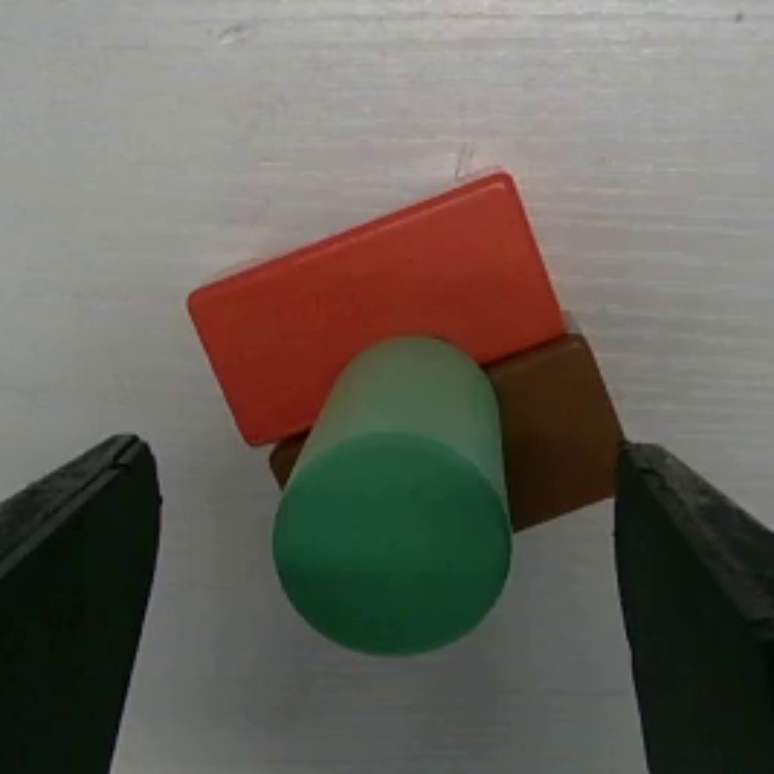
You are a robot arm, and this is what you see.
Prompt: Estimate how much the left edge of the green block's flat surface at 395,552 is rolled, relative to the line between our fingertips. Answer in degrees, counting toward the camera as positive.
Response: -1

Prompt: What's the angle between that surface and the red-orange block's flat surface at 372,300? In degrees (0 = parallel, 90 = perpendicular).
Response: 1°

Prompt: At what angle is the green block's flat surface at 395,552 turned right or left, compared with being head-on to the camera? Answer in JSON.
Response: {"direction": "left", "degrees": 3}

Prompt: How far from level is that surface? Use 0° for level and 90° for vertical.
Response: 1°

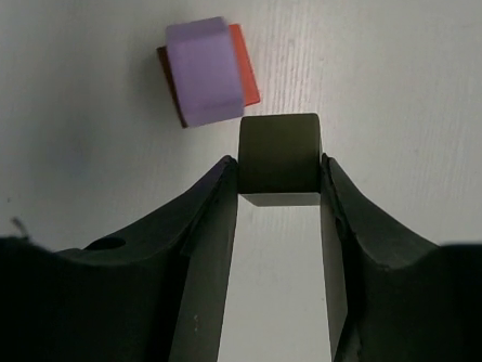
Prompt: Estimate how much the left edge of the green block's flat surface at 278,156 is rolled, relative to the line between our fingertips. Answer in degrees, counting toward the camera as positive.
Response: 0

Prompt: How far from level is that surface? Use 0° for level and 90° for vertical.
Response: 33°

